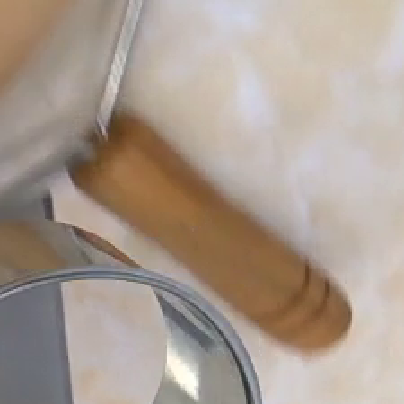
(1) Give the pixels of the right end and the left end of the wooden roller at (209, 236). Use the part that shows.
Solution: (337, 341) and (93, 140)
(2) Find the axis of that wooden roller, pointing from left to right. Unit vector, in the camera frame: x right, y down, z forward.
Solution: [0.62, 0.55, 0.55]
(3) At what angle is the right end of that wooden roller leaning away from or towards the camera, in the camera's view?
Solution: 37 deg away
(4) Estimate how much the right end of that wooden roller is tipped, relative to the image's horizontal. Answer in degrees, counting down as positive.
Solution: 39
